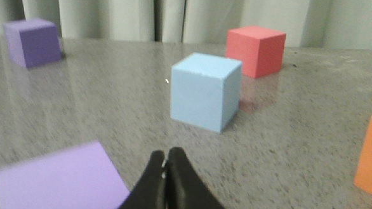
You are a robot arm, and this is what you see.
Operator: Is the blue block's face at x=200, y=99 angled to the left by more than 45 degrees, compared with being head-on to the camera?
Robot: No.
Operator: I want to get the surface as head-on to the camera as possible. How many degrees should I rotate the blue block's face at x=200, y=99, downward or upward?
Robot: Turn it up by 23 degrees.
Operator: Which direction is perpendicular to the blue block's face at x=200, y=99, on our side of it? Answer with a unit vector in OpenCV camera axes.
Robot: [-0.46, 0.37, -0.81]
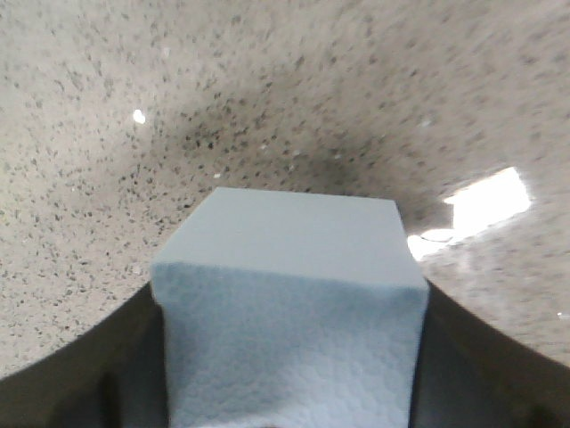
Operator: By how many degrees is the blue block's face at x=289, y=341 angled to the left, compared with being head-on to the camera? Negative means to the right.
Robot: 5
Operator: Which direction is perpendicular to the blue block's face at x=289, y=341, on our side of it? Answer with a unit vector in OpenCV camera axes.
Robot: [-0.09, 0.27, -0.96]
